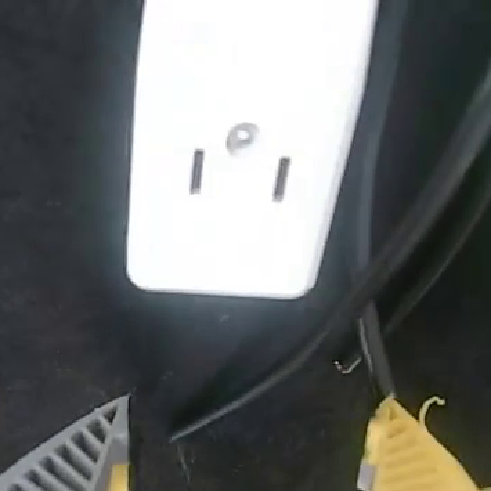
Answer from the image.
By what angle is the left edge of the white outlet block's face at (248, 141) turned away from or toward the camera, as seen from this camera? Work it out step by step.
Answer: Normal (right, down, forward): [0.17, 0.42, -0.89]
Result: Toward the camera by 11 deg
